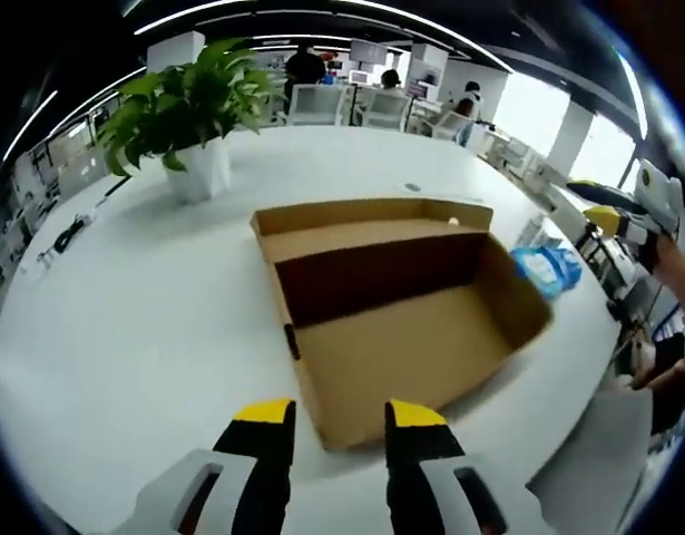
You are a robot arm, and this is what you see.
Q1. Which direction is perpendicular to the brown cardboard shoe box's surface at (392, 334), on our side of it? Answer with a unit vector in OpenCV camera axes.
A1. x=0.12, y=-0.65, z=-0.75

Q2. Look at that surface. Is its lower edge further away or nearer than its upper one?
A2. nearer

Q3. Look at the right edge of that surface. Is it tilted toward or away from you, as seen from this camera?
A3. away

